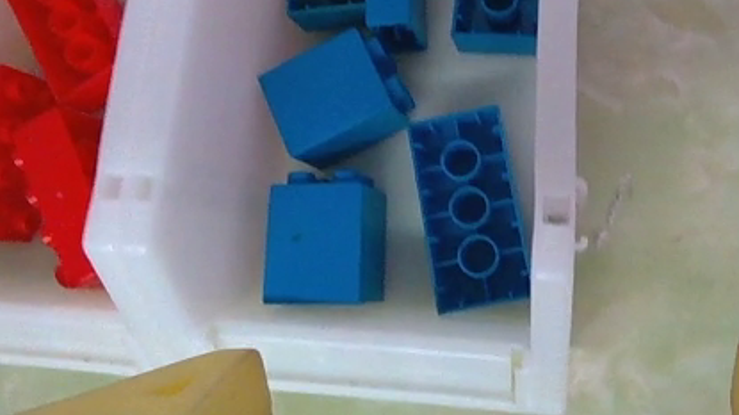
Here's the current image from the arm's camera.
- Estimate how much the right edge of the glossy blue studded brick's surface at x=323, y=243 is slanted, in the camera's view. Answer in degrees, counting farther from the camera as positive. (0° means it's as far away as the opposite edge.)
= -21
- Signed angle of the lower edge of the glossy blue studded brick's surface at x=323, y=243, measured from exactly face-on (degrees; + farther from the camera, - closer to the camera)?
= -3
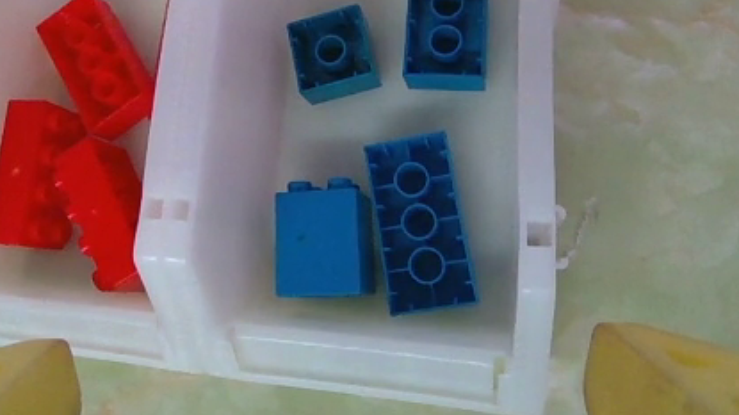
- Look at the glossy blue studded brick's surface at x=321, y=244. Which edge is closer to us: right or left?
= the right edge
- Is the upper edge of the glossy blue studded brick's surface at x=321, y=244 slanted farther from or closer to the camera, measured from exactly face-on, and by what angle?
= farther from the camera by 4°
